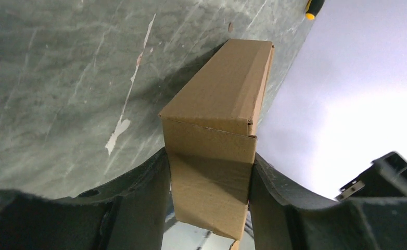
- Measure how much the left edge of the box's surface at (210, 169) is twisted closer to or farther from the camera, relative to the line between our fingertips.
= Farther from the camera by 12°.
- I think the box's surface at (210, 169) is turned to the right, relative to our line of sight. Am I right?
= Nope.
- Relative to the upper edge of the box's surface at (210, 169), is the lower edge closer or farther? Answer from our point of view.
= Farther.
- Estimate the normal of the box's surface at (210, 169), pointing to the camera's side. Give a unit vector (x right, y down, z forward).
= (-0.28, 0.49, -0.83)
